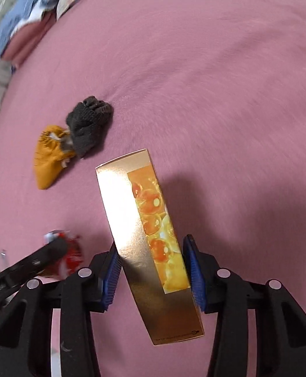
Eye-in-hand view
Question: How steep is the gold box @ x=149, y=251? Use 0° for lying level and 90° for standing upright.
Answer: 0 degrees

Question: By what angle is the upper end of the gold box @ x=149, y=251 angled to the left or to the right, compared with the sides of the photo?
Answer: 17 degrees left

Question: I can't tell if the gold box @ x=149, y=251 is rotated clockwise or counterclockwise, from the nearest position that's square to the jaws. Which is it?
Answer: CCW

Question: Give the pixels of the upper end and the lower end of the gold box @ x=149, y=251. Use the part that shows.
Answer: x=121, y=155 and x=181, y=343

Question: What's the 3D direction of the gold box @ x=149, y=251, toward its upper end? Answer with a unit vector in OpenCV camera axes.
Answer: [-0.29, -0.92, 0.24]

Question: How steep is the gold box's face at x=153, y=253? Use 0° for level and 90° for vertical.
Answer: 21 degrees

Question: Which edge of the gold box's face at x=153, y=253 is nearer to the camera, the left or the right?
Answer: right

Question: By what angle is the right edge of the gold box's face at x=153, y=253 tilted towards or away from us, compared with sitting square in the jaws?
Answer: 10 degrees towards

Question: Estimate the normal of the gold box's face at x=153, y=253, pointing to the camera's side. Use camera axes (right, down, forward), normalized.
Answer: [-0.17, -0.20, -0.96]

